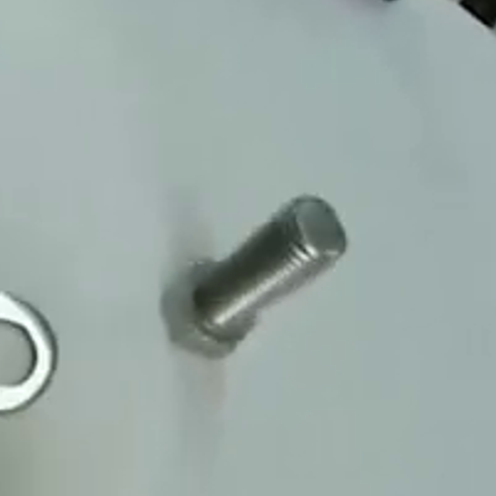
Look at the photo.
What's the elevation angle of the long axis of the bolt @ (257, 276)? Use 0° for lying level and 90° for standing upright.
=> 87°
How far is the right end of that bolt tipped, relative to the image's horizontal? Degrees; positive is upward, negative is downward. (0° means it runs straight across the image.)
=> 37
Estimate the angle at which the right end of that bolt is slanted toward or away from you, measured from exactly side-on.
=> toward by 49°
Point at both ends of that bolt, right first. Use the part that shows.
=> (335, 213) and (174, 336)
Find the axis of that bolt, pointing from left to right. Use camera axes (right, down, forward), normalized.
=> (0.54, -0.45, -0.71)
